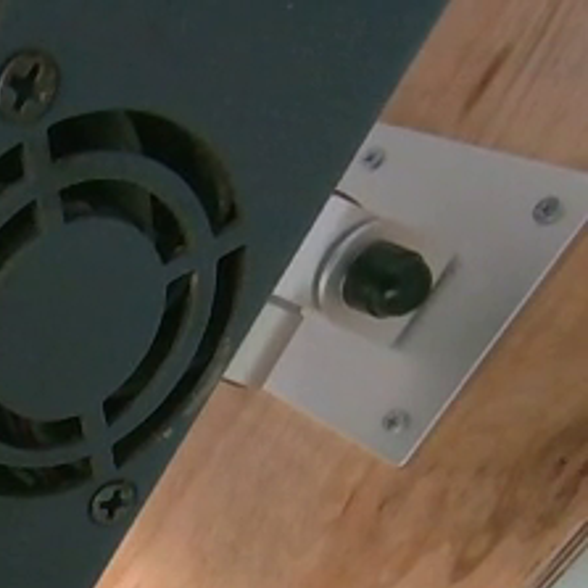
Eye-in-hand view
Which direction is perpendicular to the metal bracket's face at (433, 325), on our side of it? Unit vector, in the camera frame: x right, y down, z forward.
(-0.61, -0.30, -0.74)

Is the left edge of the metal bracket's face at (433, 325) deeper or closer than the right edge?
Deeper

